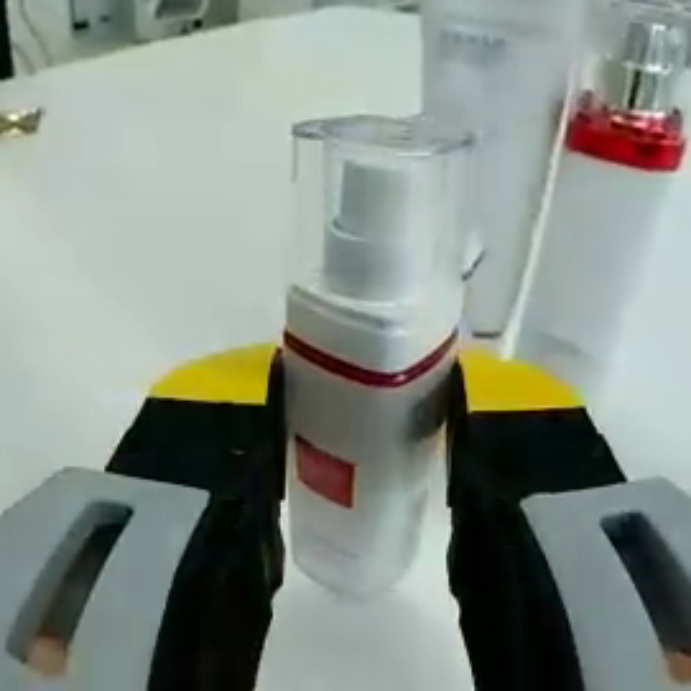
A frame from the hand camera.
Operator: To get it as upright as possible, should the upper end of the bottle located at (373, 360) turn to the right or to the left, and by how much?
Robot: Turn it 1° to the left.
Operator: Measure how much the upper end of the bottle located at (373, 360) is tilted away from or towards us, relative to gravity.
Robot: 19° away from us.
